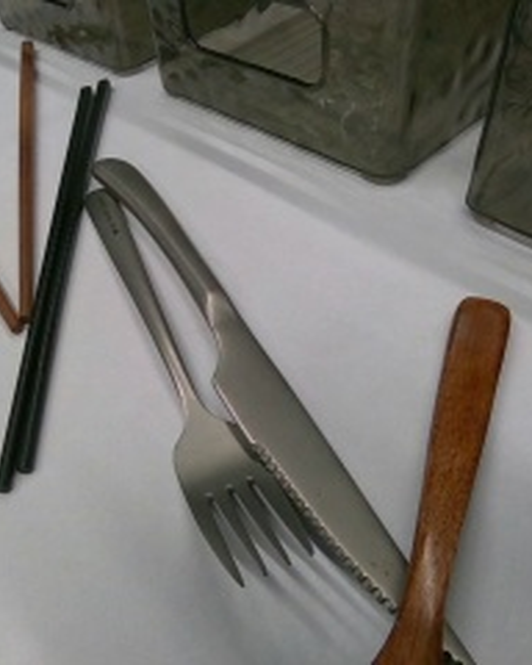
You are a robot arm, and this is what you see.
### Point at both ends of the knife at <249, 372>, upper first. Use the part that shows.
<117, 149> and <393, 612>

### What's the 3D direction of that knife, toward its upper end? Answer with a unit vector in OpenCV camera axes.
[-0.43, -0.66, 0.61]

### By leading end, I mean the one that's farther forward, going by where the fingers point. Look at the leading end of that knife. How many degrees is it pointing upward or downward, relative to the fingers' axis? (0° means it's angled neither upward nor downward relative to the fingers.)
28 degrees upward.

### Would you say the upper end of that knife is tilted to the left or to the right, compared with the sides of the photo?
To the left.

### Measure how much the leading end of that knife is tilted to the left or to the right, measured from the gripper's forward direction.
24 degrees to the left.

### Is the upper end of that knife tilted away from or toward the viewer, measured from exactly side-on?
Away from the viewer.

